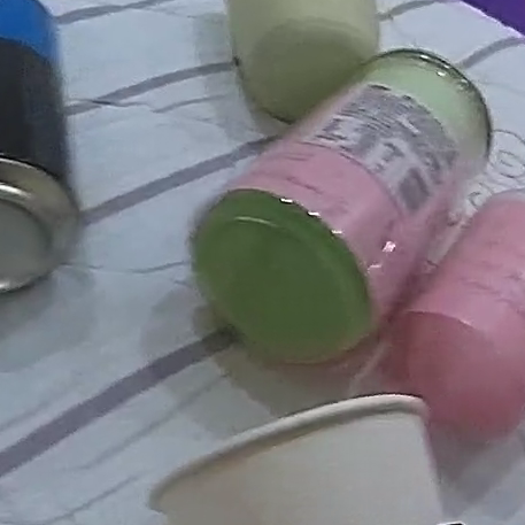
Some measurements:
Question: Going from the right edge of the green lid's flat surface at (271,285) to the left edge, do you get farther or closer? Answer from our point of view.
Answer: farther

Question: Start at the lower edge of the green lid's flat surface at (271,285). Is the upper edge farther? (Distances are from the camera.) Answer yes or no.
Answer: no

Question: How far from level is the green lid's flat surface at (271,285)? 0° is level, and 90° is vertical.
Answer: 87°

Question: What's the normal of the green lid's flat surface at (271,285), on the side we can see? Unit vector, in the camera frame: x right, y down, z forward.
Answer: [-0.50, 0.51, -0.70]

